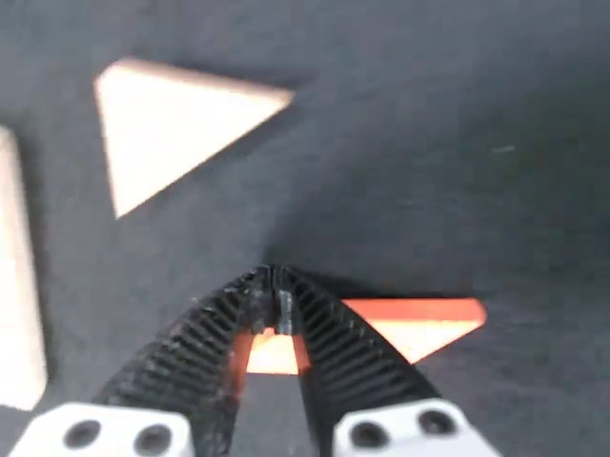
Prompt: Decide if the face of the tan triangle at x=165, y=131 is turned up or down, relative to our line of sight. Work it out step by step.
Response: Normal (right, down, forward): [-0.19, 0.62, -0.76]
Result: down

